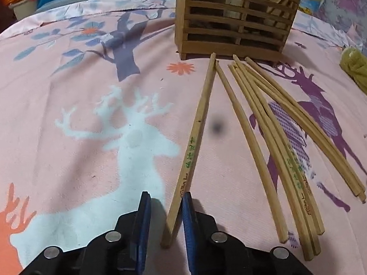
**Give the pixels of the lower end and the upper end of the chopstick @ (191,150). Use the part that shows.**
(163,247) and (215,53)

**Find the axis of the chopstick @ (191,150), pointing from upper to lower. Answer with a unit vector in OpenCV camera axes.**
[-0.23, 0.76, -0.60]

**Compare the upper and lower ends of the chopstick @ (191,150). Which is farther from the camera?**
Upper.

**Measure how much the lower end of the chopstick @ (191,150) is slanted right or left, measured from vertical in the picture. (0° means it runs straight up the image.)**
Left by 15 degrees.

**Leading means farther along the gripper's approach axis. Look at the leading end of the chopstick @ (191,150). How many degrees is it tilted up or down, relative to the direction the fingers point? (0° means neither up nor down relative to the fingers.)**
Up by 40 degrees.

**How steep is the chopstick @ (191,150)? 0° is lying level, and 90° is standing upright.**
0 degrees.

